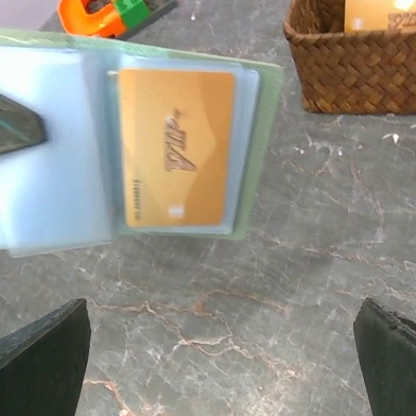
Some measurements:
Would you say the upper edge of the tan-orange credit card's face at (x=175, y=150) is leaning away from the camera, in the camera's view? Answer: no
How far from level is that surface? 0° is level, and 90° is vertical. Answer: 66 deg
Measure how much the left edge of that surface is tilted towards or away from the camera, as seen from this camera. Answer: towards the camera by 5 deg
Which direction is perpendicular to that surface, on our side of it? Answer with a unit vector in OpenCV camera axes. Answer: [0.14, 0.45, -0.88]
